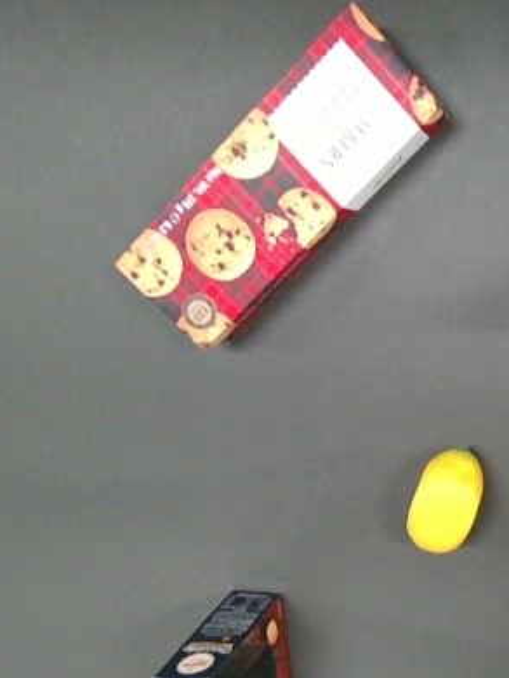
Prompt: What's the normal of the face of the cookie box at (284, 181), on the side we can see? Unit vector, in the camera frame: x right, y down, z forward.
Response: x=-0.39, y=0.15, z=-0.91

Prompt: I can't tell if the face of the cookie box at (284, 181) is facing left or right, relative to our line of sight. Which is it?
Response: Left.

